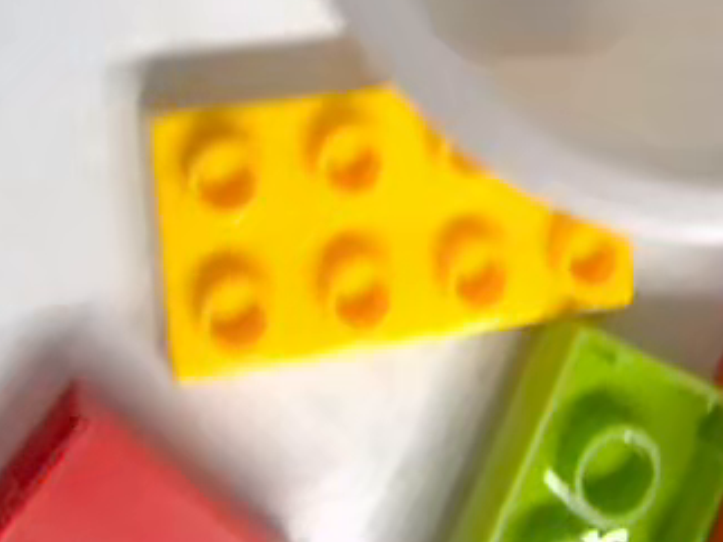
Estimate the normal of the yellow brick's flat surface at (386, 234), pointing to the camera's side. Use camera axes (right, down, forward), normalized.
[0.28, 0.18, -0.94]

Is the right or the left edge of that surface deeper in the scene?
right

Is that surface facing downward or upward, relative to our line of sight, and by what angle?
down by 10 degrees

